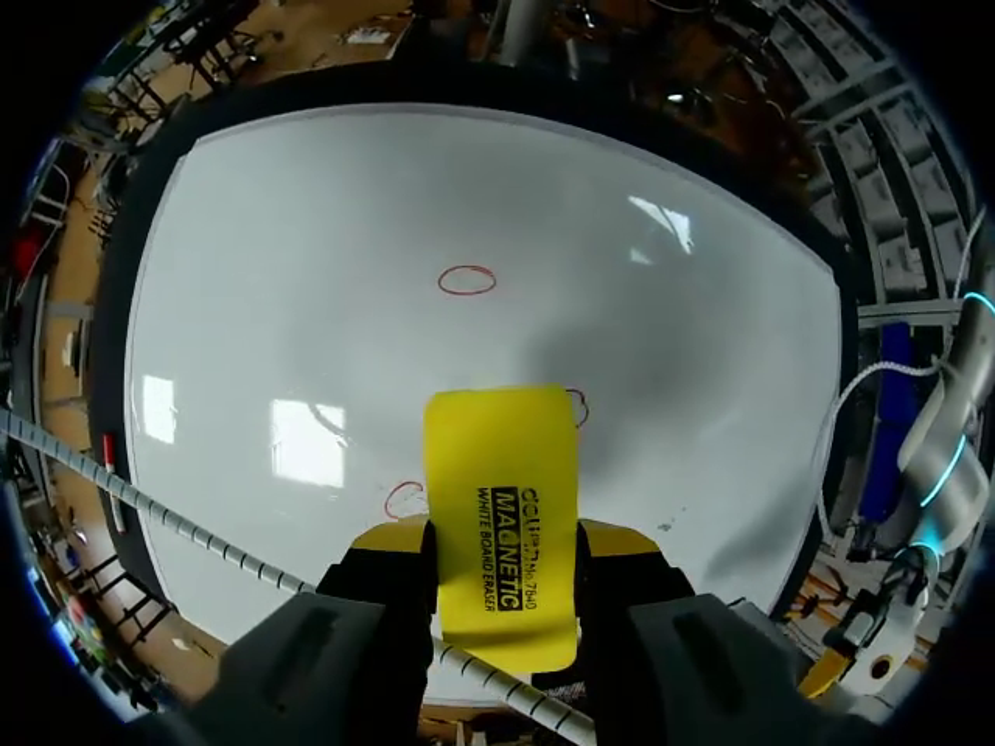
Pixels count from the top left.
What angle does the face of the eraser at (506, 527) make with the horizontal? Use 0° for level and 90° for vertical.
15°
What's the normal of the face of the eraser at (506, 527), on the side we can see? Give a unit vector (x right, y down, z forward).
[-0.01, -0.21, -0.98]
